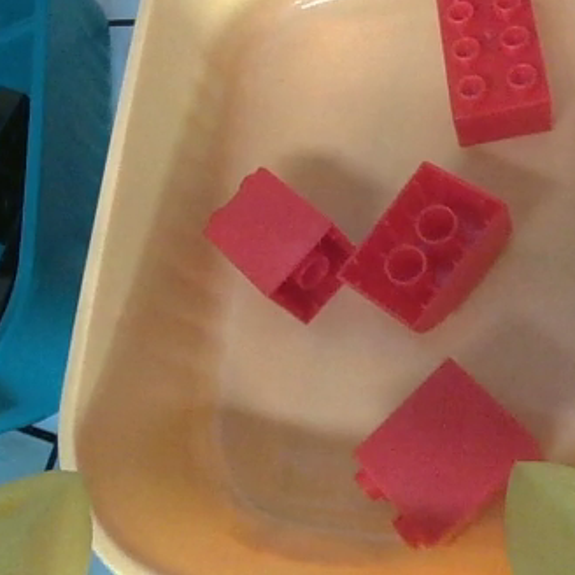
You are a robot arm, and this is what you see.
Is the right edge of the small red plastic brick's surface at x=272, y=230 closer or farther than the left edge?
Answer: Closer.
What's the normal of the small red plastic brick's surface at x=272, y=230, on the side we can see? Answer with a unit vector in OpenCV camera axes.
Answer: x=-0.39, y=-0.32, z=-0.87
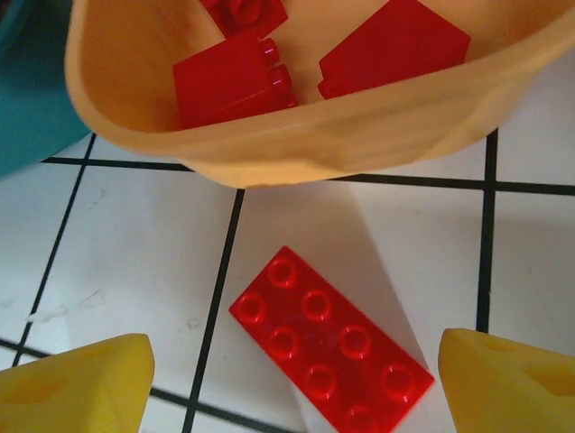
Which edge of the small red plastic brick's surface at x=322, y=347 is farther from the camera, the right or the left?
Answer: Left.
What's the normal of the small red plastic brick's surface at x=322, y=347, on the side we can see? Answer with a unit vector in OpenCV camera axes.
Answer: x=-0.32, y=-0.28, z=-0.90
